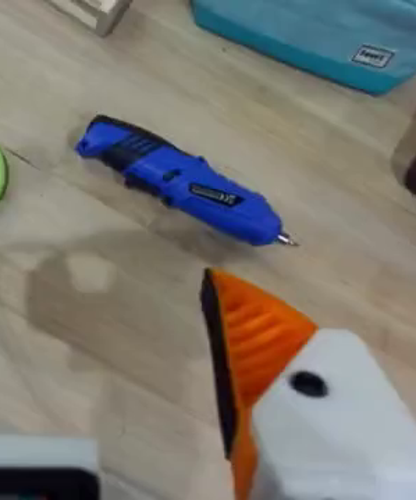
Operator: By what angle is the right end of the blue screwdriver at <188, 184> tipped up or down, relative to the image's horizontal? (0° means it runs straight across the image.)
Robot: down by 30 degrees
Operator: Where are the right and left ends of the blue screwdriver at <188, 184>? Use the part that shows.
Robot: <295, 246> and <87, 125>
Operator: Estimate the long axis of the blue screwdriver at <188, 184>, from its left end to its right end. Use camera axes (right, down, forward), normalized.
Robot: [0.84, 0.51, 0.20]
